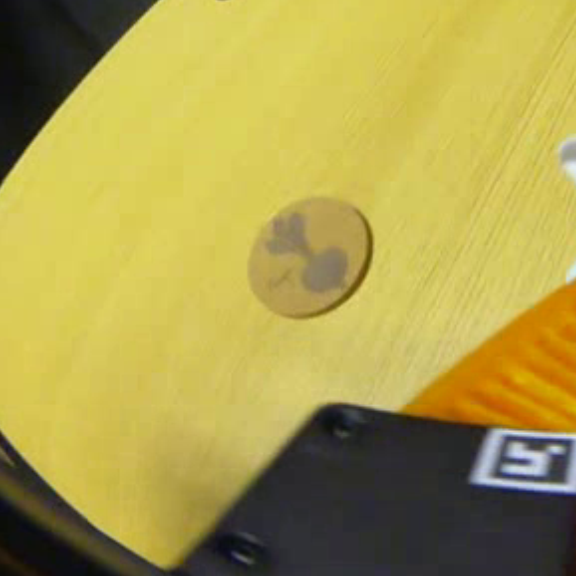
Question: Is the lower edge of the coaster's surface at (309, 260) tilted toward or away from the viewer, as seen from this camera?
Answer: toward

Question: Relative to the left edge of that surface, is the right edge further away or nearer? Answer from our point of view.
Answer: nearer

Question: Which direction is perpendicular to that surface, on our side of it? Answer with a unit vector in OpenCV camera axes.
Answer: (-0.62, -0.38, -0.68)

